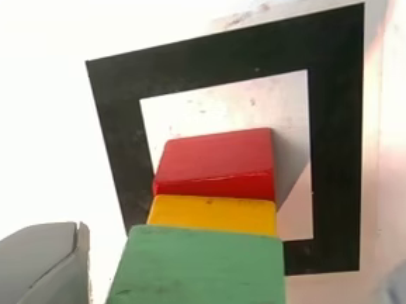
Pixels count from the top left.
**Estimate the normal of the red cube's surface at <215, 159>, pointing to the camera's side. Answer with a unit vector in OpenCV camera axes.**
[-0.13, -0.91, -0.39]

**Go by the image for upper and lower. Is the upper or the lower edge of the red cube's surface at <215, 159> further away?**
Upper

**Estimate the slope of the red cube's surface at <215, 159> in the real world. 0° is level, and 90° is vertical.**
88 degrees

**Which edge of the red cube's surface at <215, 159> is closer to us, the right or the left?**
Right

